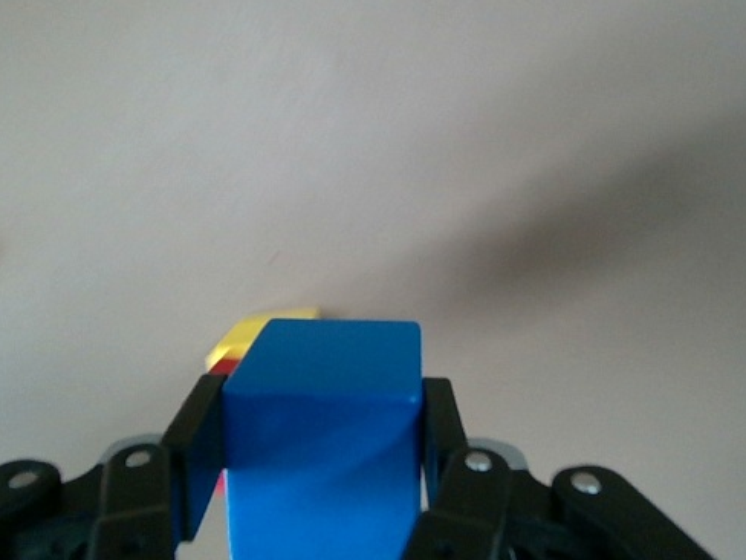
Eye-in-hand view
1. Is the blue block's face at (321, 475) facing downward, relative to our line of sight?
Yes
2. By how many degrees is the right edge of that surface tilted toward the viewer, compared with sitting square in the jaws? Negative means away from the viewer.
5
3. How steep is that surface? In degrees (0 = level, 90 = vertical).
9 deg
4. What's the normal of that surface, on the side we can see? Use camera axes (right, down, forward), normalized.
(-0.07, 0.20, -0.98)
